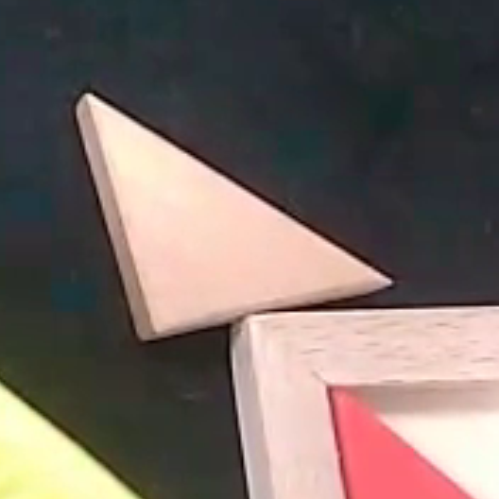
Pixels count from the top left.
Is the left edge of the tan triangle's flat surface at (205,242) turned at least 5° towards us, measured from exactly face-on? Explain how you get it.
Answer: Normal (right, down, forward): x=0.32, y=-0.22, z=-0.92
Result: Yes
